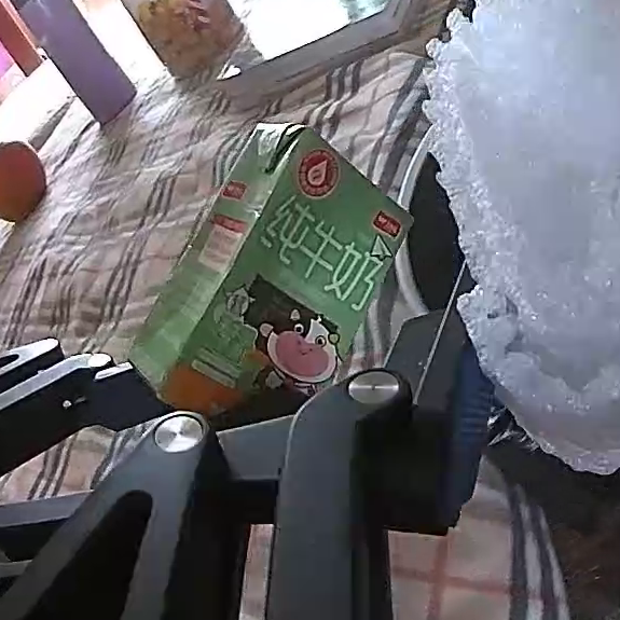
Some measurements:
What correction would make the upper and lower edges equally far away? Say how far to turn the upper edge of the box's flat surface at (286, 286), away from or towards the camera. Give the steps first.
Normal (right, down, forward): x=0.47, y=0.16, z=-0.87
Result: turn it 9° away from the camera
